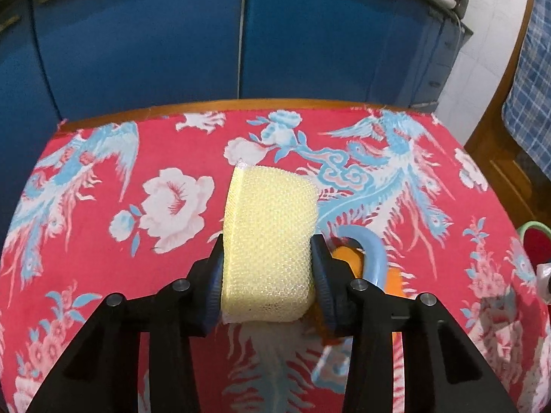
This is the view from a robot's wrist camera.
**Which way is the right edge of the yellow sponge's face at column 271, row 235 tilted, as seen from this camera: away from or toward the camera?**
away from the camera

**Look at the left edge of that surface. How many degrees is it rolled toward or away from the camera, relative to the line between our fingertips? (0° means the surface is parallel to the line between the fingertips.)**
toward the camera by 12 deg

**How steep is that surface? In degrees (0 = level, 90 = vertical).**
9 deg

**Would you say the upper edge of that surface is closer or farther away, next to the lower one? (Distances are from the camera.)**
farther away

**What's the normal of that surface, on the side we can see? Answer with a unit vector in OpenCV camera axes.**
x=0.23, y=-0.46, z=-0.86

